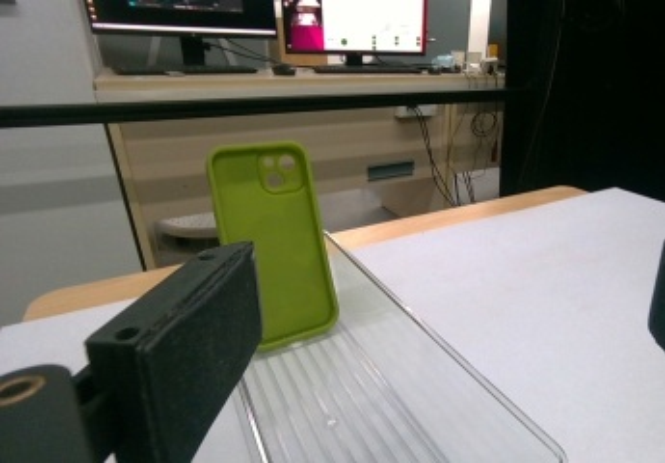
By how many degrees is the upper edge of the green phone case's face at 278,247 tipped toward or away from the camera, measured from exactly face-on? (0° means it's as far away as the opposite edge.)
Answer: 3° away
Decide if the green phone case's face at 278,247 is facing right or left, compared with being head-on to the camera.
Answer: Right
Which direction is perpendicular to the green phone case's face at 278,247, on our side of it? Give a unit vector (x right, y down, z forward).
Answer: (0.30, -0.08, -0.95)
